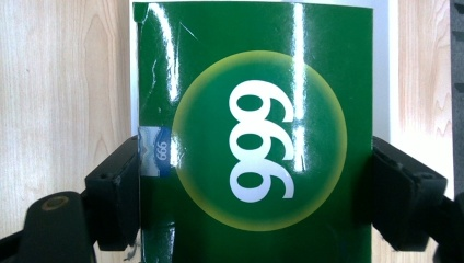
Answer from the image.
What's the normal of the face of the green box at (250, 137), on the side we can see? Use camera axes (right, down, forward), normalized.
[0.04, 0.04, -1.00]
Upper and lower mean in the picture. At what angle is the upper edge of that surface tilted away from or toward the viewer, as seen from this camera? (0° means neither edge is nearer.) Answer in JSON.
{"direction": "toward", "degrees": 4}
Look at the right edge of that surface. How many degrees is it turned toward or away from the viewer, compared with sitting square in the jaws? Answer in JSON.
{"direction": "away", "degrees": 2}
